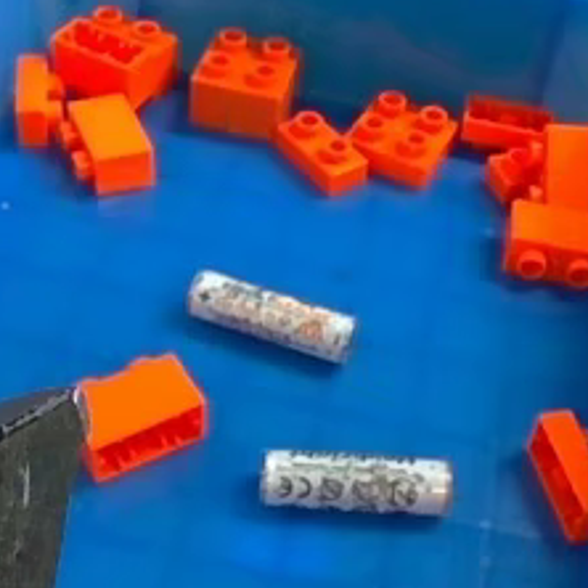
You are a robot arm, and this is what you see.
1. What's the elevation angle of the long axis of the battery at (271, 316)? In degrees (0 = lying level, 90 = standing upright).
1 deg
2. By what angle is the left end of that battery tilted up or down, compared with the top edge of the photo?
up by 19 deg
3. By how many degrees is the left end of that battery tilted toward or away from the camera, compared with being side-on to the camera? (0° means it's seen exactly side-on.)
away from the camera by 13 deg
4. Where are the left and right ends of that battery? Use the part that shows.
(189, 288) and (351, 343)
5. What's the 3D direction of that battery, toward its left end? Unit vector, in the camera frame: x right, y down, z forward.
(-0.93, -0.31, 0.21)
